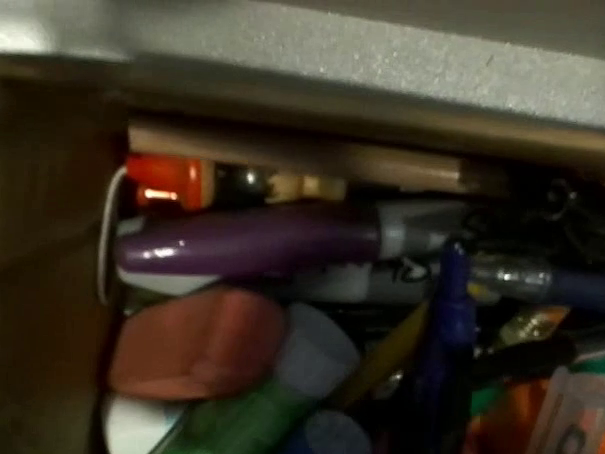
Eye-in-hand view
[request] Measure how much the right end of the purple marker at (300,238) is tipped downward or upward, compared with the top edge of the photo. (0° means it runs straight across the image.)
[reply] 6° up
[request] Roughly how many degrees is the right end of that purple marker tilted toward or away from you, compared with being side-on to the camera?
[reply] 3° away
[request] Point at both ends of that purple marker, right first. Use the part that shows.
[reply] (469,221) and (116,257)
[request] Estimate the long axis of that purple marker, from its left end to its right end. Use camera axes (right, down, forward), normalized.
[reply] [0.99, -0.12, 0.05]
